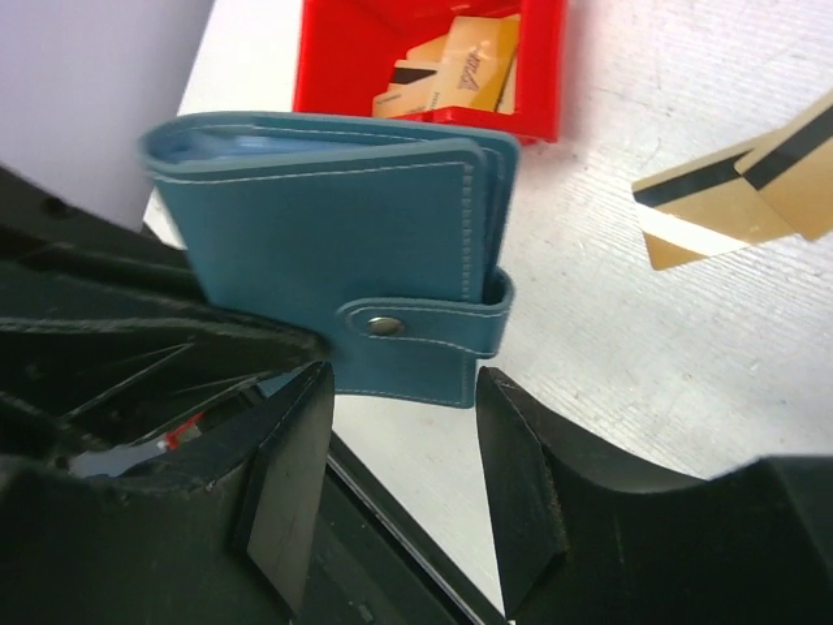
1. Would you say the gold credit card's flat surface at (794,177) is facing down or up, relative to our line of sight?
up
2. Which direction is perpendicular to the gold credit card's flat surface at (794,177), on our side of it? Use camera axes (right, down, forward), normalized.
[-0.59, -0.07, -0.80]
